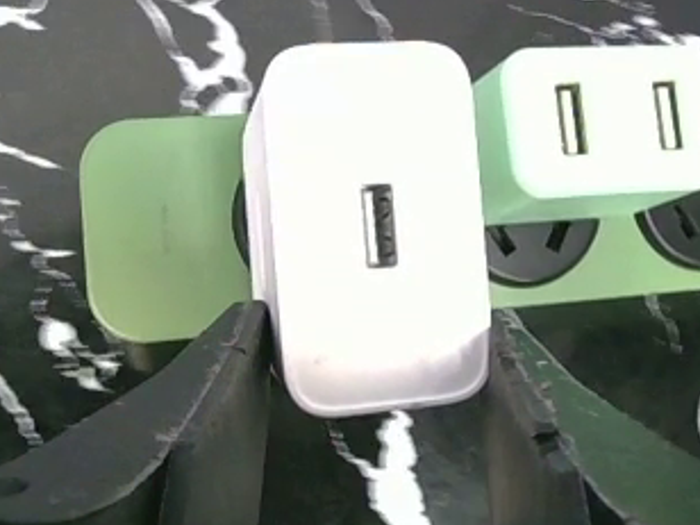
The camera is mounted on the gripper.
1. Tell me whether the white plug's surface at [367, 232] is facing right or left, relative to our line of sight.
right
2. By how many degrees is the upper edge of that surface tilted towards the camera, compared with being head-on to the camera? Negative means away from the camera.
-3
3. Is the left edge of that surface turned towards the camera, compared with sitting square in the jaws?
yes
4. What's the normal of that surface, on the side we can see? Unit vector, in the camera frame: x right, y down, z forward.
[0.13, -0.03, -0.99]
